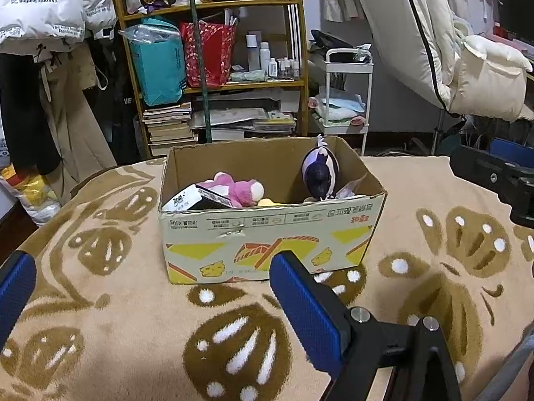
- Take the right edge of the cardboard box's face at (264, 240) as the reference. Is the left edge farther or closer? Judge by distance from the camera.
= Closer.
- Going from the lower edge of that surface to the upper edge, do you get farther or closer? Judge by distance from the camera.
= Closer.
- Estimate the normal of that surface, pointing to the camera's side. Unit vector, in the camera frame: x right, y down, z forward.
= x=0.20, y=0.62, z=-0.76
